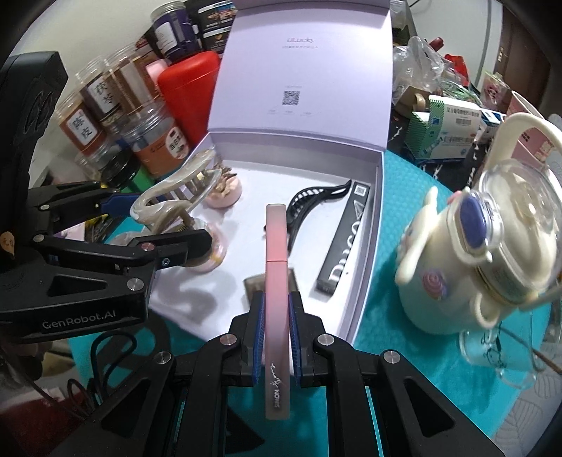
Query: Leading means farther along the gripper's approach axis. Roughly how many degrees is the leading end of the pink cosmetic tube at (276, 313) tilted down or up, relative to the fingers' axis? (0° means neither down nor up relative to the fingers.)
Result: Up by 50°.
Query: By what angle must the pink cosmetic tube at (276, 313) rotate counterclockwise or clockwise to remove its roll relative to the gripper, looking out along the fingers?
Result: 0°.
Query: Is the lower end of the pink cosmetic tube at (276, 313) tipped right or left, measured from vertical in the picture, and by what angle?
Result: 0°.
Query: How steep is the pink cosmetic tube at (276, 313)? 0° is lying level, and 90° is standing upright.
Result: 0°.
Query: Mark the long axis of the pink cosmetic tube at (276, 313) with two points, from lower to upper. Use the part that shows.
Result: (277, 419) and (276, 204)
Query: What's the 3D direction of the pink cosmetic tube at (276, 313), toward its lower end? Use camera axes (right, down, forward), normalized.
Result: x=0.01, y=0.89, z=-0.46
